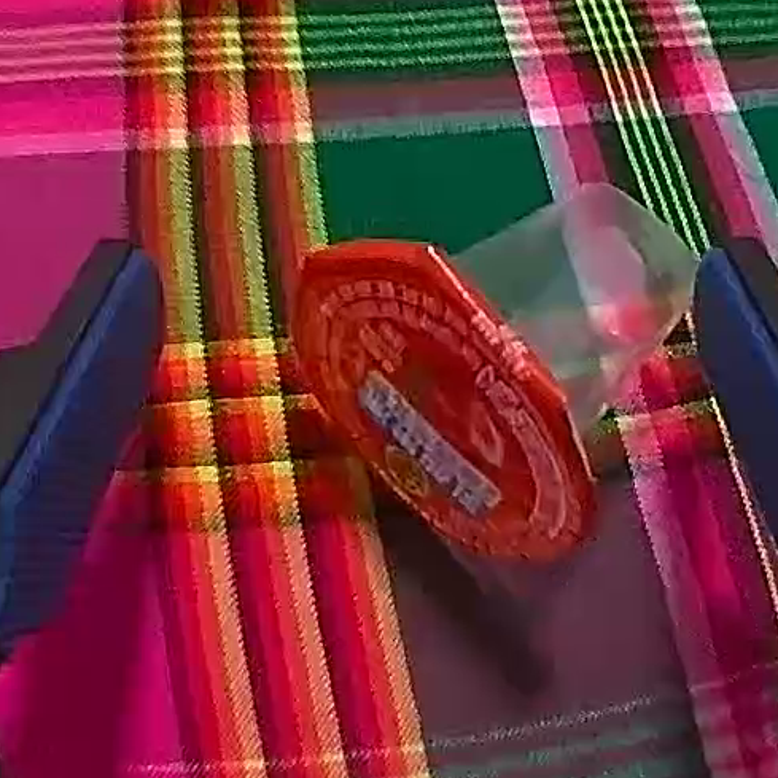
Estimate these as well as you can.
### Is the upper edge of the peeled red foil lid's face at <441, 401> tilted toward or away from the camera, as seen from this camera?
toward

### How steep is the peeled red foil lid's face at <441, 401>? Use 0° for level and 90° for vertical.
70 degrees

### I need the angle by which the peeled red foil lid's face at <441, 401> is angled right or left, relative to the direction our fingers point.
left by 39 degrees

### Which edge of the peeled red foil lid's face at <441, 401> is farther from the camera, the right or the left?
left

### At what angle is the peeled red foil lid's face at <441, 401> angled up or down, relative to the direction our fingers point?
down by 3 degrees

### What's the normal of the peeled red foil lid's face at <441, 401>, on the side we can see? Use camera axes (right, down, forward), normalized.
x=-0.66, y=0.50, z=-0.56

